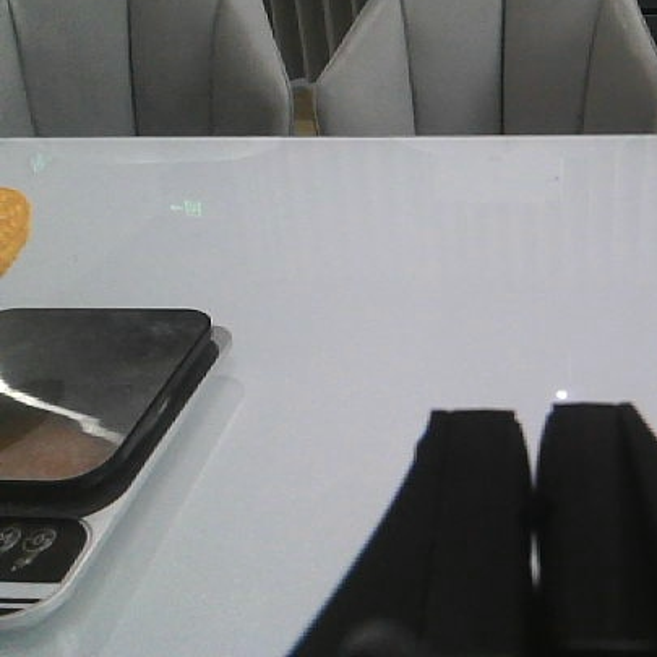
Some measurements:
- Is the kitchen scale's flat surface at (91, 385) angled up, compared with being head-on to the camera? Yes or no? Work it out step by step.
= Normal (right, down, forward): x=-0.12, y=-0.85, z=-0.51
Result: Yes
